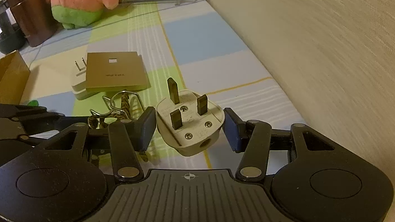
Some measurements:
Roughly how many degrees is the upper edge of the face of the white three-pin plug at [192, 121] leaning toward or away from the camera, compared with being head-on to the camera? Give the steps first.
Normal (right, down, forward): (-0.03, -0.50, -0.87)
Result: 27° away from the camera
